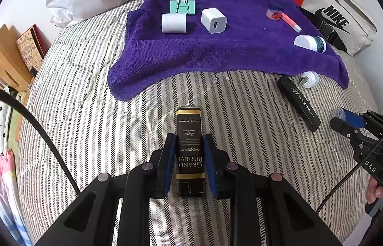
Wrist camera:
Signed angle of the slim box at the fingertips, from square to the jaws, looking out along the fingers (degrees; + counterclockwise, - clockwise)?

3

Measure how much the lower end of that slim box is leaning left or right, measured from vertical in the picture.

Right by 2 degrees.

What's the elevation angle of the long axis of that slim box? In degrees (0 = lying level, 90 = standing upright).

2 degrees.

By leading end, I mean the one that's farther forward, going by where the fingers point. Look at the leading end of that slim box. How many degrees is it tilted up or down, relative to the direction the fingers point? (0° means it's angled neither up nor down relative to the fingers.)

Up by 49 degrees.

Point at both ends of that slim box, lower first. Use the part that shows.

(191, 196) and (187, 106)

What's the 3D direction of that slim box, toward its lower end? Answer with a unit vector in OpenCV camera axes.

(0.05, 0.95, -0.30)

